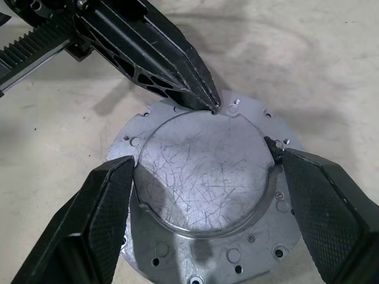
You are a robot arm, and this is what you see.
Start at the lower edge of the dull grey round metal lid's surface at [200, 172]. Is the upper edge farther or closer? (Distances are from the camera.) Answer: Farther.
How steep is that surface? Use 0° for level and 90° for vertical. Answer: 1°.
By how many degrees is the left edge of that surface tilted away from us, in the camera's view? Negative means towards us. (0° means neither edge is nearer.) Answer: 0
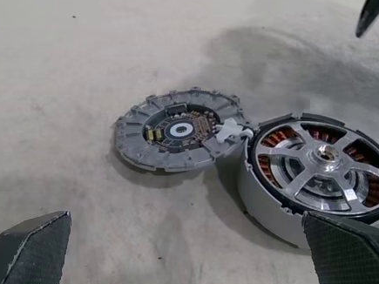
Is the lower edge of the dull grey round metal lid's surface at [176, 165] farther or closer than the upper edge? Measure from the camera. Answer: Closer.
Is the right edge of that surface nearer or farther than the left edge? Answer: Nearer.
